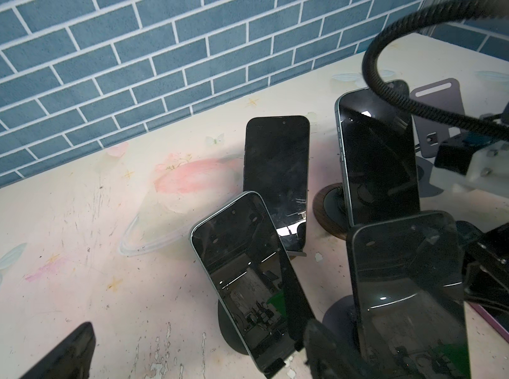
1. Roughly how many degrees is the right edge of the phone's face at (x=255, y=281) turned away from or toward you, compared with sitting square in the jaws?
14 deg away.
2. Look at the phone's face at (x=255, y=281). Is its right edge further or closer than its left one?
Further.
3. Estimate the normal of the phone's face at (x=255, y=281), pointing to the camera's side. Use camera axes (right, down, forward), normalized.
[0.50, -0.01, -0.87]
